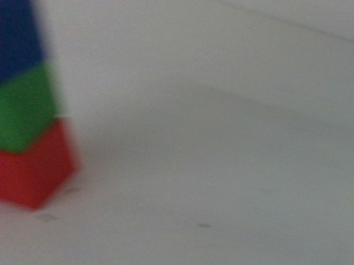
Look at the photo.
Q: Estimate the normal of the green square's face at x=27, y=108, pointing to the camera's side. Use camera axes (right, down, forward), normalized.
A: (0.87, 0.23, -0.43)
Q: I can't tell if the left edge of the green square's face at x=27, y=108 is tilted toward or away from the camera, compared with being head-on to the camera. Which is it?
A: toward the camera
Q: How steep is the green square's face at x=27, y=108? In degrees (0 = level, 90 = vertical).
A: 88 degrees
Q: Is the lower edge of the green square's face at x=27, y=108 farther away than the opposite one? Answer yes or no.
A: yes
